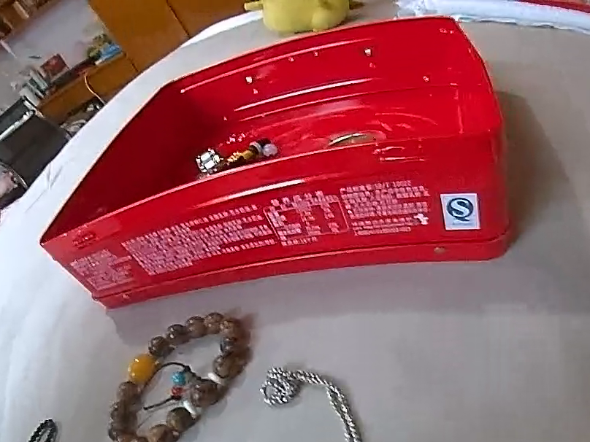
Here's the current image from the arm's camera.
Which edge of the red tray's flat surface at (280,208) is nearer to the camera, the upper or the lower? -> the upper edge
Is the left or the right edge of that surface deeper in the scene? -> the left edge
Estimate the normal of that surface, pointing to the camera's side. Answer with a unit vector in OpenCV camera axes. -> [-0.17, 0.62, -0.77]
